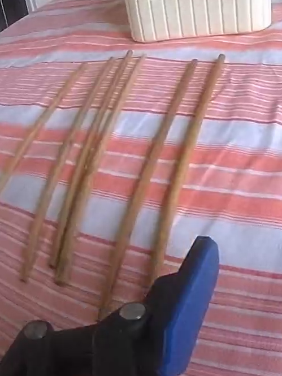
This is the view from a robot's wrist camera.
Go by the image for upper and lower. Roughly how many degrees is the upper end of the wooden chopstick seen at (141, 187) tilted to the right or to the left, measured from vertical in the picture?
Right by 20 degrees
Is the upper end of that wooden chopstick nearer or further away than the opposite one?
Further away
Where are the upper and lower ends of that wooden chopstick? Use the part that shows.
(195, 59) and (100, 319)
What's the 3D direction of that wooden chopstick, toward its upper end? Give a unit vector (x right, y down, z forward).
(0.28, -0.73, 0.62)
